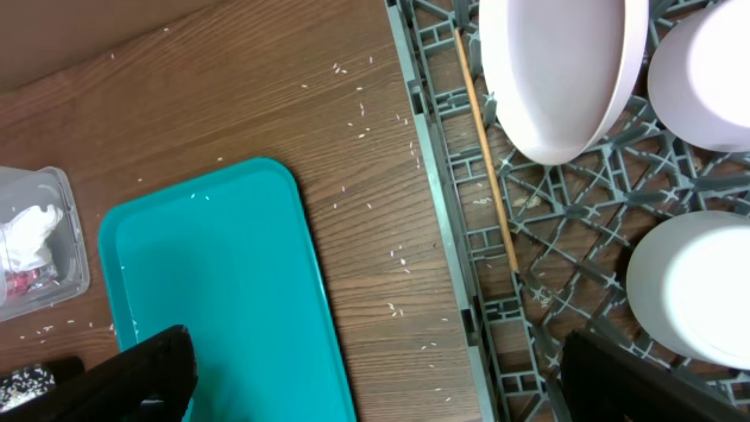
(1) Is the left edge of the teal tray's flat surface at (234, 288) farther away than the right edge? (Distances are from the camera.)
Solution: yes
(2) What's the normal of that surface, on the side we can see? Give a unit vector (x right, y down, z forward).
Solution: [-0.27, 0.00, -0.96]
